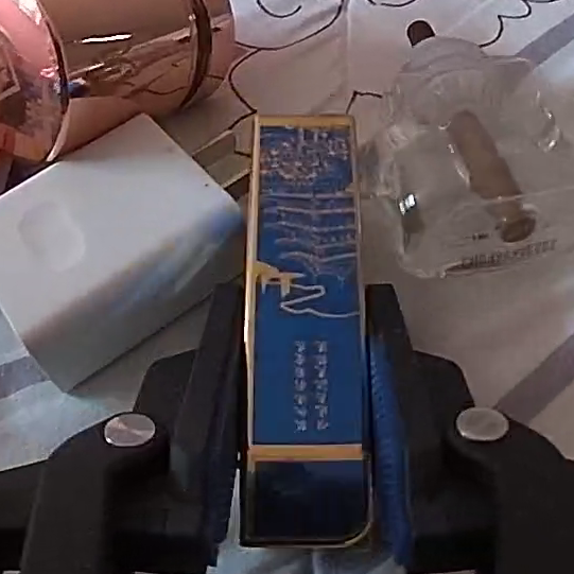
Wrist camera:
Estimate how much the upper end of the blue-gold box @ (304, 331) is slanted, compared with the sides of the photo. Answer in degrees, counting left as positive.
-1
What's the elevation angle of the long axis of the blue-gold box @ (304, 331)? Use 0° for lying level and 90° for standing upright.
6°
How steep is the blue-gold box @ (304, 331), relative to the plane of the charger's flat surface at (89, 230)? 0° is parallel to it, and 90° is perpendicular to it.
5°
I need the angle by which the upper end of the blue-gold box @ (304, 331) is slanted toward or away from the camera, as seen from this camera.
23° away
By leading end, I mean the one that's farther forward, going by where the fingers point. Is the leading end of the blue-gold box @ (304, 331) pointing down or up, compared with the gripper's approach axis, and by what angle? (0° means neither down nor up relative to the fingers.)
38° up
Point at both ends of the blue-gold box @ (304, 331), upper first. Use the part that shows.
(309, 115) and (299, 545)
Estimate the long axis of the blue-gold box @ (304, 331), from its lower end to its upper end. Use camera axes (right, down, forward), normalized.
[0.03, -0.91, 0.42]
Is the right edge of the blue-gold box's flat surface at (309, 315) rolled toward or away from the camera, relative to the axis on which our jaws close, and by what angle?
2° away
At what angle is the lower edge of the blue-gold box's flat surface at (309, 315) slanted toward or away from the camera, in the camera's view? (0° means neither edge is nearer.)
22° toward
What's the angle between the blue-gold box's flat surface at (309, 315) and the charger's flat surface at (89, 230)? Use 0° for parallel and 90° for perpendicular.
8°
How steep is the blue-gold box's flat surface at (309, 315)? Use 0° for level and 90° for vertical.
9°
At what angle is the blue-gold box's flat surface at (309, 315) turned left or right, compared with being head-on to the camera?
3° right
